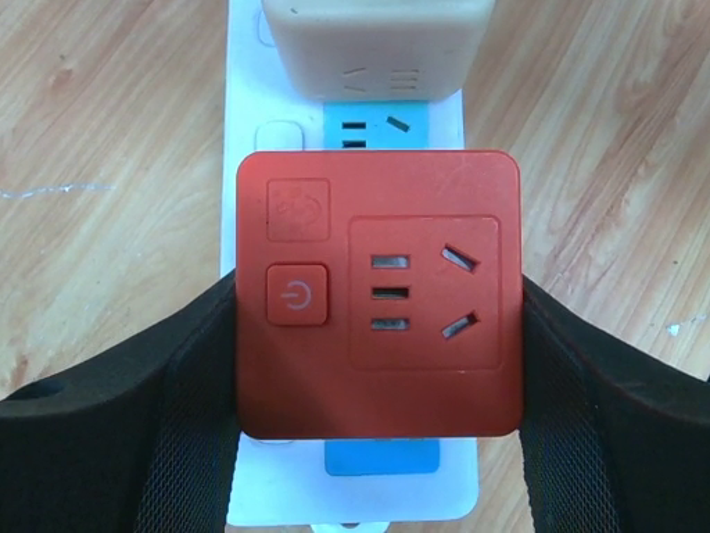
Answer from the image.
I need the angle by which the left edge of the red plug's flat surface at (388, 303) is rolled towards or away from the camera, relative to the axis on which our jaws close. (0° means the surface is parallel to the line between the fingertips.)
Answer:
Towards the camera by 2 degrees.
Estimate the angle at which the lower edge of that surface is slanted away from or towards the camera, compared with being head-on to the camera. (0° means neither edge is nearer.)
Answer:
Away from the camera by 5 degrees.
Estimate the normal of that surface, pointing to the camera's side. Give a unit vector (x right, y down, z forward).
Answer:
x=-0.03, y=0.02, z=-1.00
